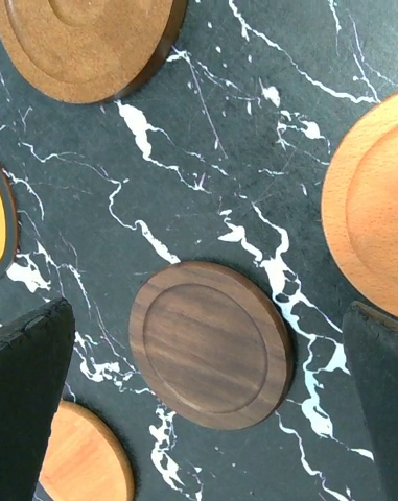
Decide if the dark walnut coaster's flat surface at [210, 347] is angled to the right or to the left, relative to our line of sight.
left
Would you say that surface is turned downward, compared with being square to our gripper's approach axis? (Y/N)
N
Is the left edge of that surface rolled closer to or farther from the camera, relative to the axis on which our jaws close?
farther
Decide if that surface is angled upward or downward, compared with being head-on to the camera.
down
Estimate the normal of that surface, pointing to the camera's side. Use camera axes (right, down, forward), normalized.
x=-0.48, y=0.25, z=-0.84
